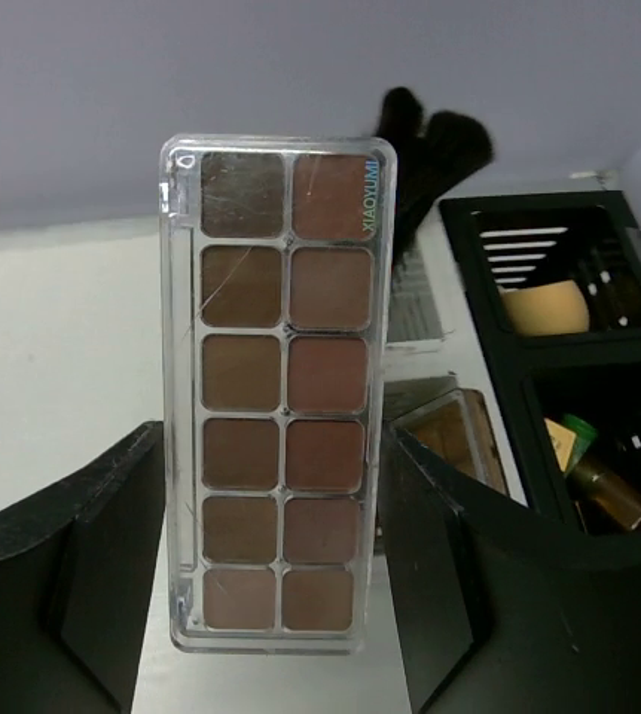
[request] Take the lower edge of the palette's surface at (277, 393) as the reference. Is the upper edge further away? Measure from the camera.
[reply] no
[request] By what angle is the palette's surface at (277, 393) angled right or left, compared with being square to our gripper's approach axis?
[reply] 3° right
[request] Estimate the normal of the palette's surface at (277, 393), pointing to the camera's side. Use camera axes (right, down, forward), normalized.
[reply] (0.11, 0.22, -0.97)
